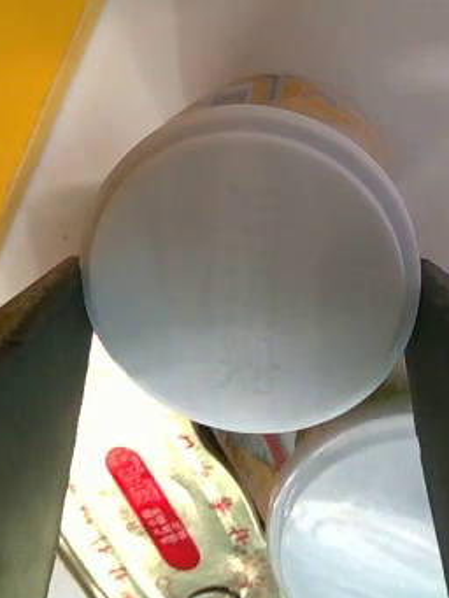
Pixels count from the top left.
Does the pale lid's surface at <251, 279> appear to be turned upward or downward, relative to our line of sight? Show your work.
Normal (right, down, forward): x=-0.16, y=0.36, z=-0.92
Result: down
